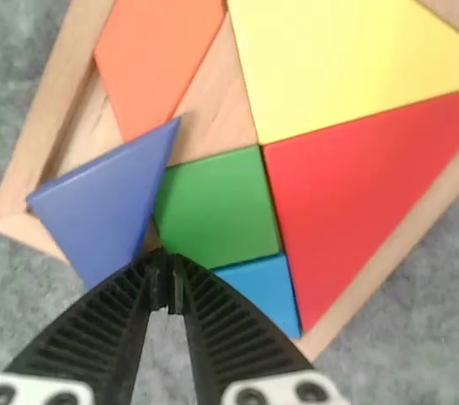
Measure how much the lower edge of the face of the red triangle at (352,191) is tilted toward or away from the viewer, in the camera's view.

21 degrees away

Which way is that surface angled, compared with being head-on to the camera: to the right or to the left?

right

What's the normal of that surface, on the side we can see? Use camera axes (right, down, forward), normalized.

[0.12, 0.36, -0.93]

